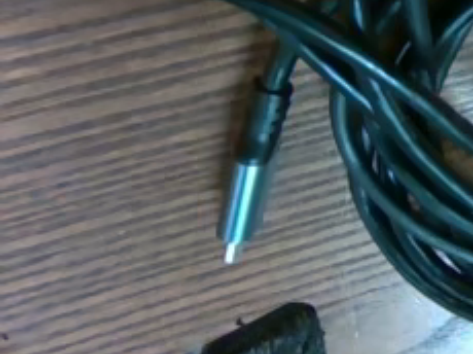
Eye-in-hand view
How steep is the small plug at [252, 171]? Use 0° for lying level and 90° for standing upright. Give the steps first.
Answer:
Ends: upper [273, 83]; lower [229, 262]
Axis, lower to upper (right, down, forward): [0.15, -0.83, -0.53]
Up: [-0.25, 0.46, -0.85]
Result: 2 degrees.
